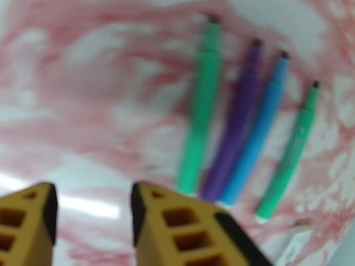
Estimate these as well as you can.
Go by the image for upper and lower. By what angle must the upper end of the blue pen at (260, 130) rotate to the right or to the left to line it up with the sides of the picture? Turn it 22° to the left
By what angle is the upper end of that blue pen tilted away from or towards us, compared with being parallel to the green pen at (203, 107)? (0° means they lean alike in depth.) 8° away from us
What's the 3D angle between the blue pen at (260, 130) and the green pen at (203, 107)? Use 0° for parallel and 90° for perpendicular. 14°
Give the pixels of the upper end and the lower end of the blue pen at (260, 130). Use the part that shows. (285, 51) and (224, 204)
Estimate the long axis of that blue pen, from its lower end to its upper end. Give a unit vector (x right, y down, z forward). x=0.40, y=-0.91, z=-0.08
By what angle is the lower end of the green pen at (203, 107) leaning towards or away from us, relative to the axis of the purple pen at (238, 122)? 4° away from us
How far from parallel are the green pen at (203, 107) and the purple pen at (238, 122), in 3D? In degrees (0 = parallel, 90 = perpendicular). 8°
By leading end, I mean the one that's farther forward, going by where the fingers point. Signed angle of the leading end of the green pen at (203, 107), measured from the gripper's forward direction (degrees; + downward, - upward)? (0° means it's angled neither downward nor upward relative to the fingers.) -61
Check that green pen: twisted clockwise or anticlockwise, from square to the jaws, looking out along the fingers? Clockwise
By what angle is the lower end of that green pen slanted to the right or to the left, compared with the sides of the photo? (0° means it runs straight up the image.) 9° to the left
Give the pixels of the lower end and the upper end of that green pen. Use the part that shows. (183, 193) and (212, 17)
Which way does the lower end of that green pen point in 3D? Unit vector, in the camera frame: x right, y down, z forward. x=-0.17, y=0.97, z=0.16
